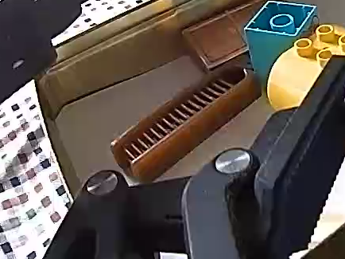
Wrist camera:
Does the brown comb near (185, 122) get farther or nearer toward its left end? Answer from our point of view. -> nearer
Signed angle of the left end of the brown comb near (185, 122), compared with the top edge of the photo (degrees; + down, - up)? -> 35
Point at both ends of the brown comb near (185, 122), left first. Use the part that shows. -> (121, 168) and (252, 75)
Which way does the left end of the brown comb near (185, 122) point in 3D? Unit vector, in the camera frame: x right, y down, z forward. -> [-0.78, 0.54, -0.31]
